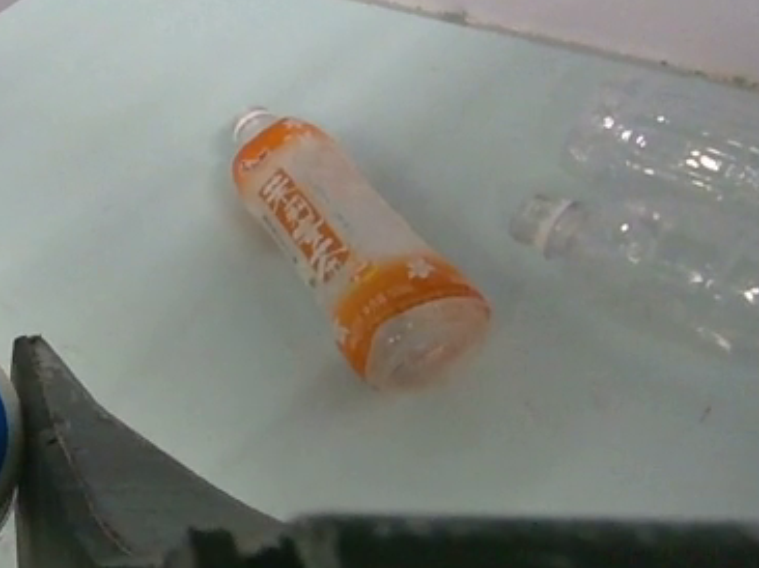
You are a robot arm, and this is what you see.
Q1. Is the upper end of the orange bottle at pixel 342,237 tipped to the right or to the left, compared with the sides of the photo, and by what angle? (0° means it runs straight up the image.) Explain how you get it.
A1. Ends: upper 248,113; lower 442,371
Result: Left by 37 degrees

